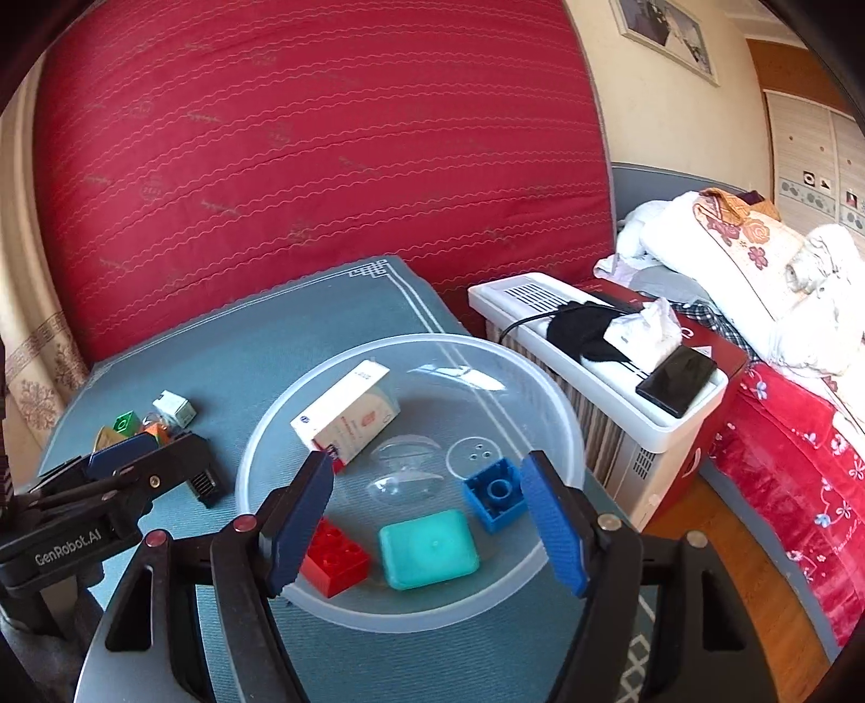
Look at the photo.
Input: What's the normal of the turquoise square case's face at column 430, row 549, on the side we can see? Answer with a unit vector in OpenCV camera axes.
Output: x=-0.12, y=-0.80, z=-0.58
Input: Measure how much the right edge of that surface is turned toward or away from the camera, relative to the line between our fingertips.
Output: toward by 8 degrees
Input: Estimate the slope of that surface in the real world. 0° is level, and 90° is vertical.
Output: 2 degrees
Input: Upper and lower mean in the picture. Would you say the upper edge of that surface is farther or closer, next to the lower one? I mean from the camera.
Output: farther
